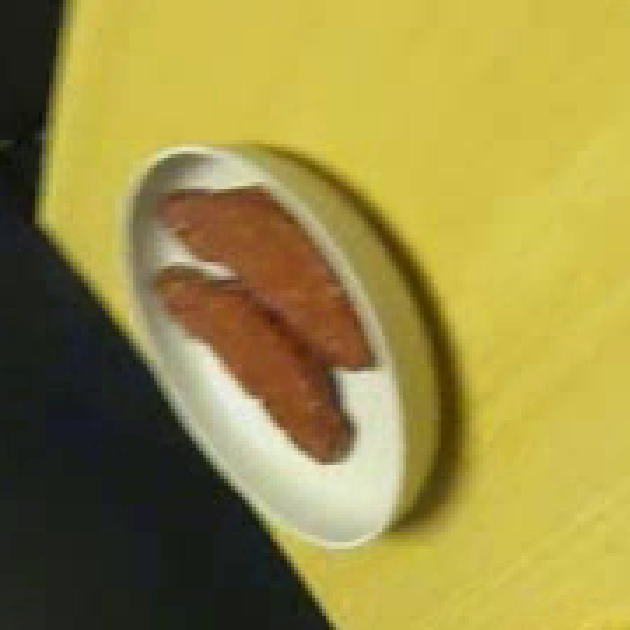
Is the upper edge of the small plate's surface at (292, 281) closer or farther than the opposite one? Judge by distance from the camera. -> Closer
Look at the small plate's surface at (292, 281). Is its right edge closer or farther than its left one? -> Closer
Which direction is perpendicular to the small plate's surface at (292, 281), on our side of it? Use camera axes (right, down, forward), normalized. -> x=-0.84, y=0.27, z=-0.47
